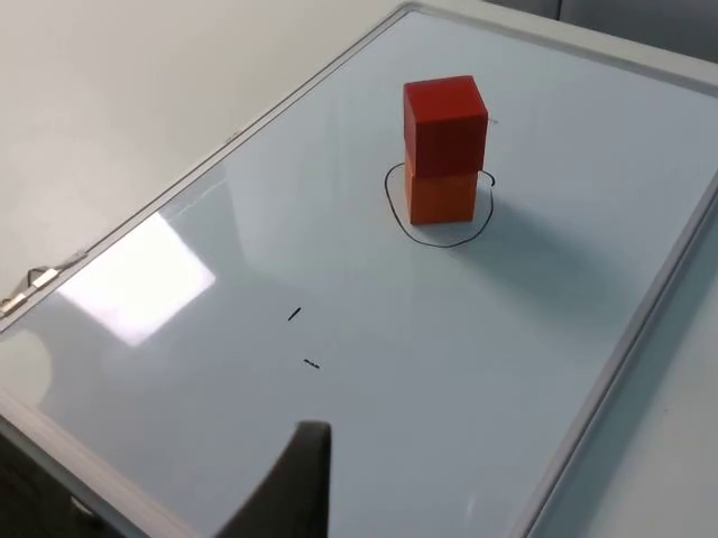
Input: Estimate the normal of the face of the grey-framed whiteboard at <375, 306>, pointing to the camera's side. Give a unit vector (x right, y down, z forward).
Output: x=-0.06, y=-0.67, z=-0.74
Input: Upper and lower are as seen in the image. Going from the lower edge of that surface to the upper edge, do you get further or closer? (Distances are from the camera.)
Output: further
